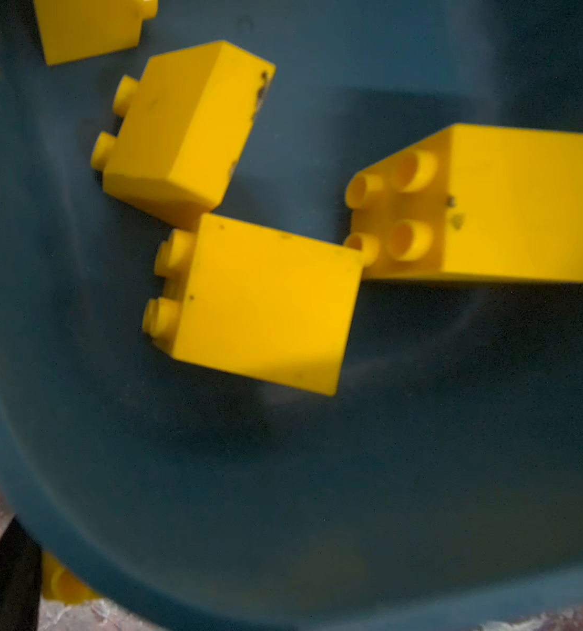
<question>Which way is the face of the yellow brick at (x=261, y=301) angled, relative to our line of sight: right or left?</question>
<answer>right</answer>
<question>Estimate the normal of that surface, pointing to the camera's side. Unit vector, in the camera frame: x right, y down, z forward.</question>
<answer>[0.46, 0.05, -0.89]</answer>
